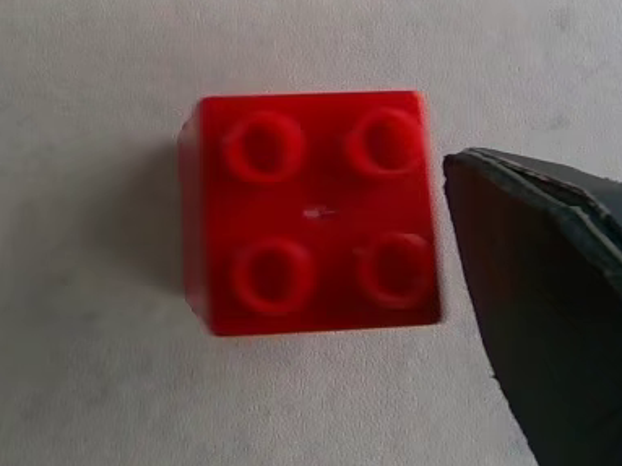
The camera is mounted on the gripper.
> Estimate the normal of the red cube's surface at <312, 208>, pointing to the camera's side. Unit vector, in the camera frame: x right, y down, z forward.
(0.22, 0.03, -0.98)
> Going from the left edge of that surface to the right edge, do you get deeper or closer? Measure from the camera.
deeper
